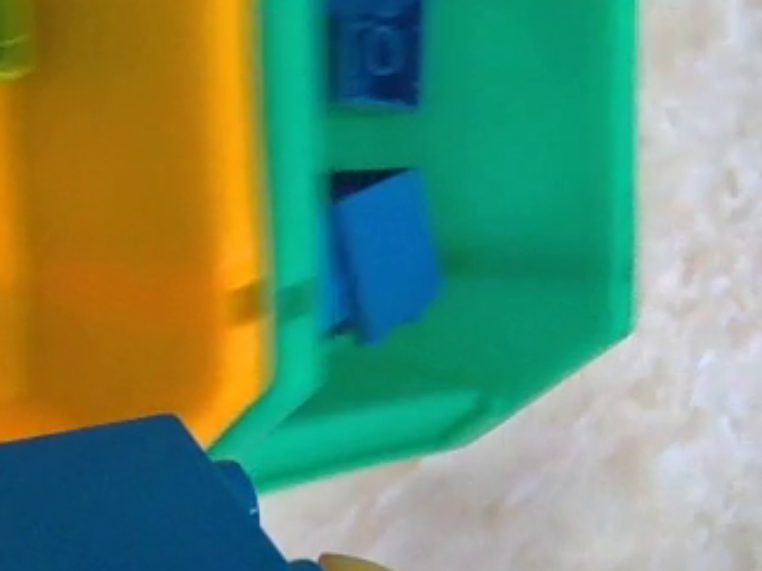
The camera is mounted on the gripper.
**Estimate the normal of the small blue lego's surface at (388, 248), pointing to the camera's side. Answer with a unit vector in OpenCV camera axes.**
x=0.76, y=0.07, z=-0.65

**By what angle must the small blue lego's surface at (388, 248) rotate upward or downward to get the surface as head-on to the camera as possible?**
turn it up by 4°

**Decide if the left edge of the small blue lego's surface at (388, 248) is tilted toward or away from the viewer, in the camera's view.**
toward

